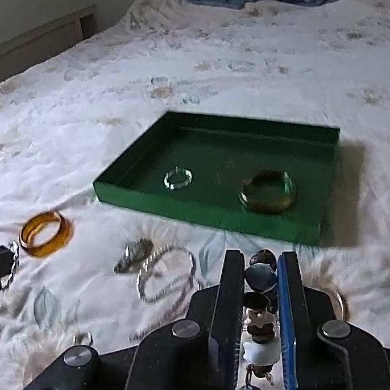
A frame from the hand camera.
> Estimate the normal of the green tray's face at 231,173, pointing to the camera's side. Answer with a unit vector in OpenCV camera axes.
(-0.15, -0.77, -0.62)
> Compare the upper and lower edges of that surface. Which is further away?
upper
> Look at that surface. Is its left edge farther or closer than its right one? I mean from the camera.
farther
